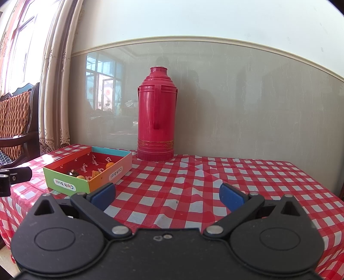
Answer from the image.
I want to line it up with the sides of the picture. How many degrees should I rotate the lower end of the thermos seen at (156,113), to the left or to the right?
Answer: turn it 2 degrees right
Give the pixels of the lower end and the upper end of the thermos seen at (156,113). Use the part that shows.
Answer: (155,161) and (158,66)
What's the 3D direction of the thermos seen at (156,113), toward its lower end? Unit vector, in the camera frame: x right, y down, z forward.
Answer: [-0.04, 0.98, 0.21]
